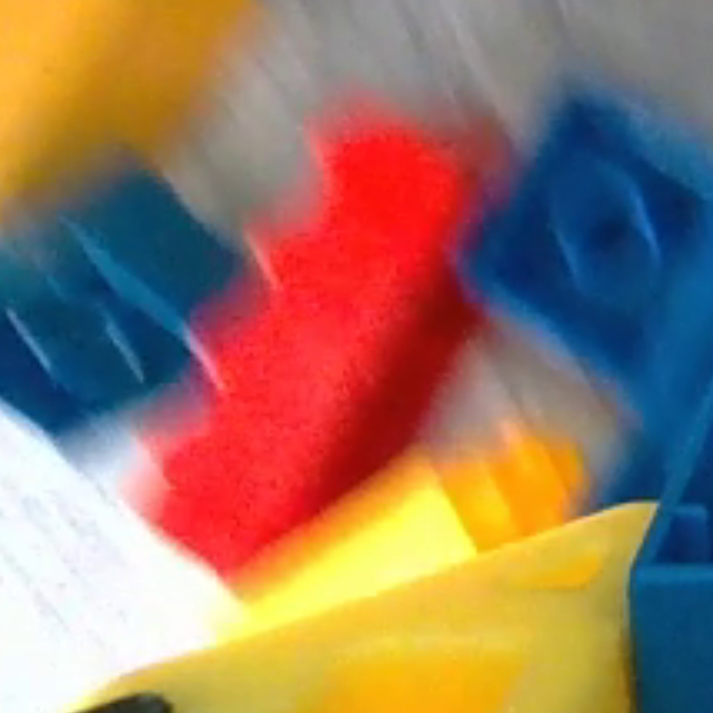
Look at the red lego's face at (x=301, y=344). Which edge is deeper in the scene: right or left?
the left edge
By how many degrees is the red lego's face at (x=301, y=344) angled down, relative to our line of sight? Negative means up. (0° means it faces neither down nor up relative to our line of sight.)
6
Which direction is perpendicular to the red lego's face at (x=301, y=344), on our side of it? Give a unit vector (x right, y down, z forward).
[-0.58, 0.09, -0.81]
